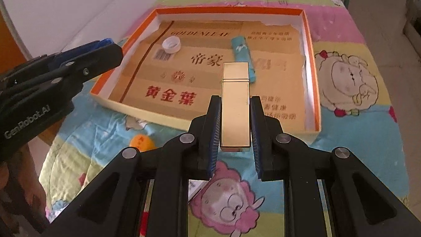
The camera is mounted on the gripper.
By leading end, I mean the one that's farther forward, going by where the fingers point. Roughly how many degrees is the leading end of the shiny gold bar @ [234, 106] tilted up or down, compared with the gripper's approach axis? Up by 34 degrees
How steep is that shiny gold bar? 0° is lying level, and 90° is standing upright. 7 degrees
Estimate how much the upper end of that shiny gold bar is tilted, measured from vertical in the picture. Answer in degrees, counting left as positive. 0
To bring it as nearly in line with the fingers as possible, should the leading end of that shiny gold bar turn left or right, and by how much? 0 degrees
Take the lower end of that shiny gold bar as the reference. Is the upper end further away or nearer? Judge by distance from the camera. Further away
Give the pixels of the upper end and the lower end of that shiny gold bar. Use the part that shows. [235, 62] and [234, 151]
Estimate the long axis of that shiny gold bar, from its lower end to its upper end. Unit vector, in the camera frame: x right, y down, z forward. [0.07, -0.93, 0.36]
